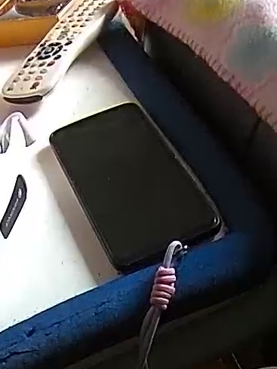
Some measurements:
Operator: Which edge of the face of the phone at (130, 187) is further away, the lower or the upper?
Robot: The upper edge
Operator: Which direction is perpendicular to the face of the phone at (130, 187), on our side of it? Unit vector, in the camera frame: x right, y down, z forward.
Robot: [-0.09, -0.71, -0.70]
